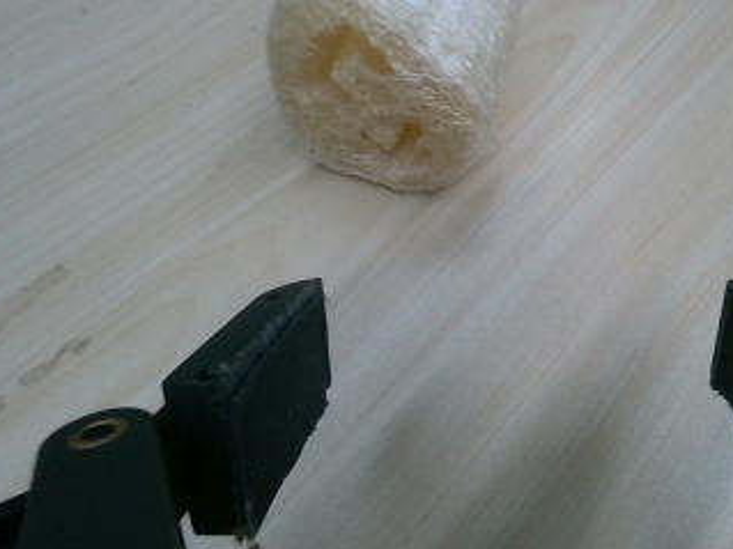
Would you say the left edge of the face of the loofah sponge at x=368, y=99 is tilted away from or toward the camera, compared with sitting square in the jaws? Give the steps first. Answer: Normal (right, down, forward): (-0.41, 0.82, -0.39)
Line between the fingertips: (0.98, 0.00, -0.22)
Result: away
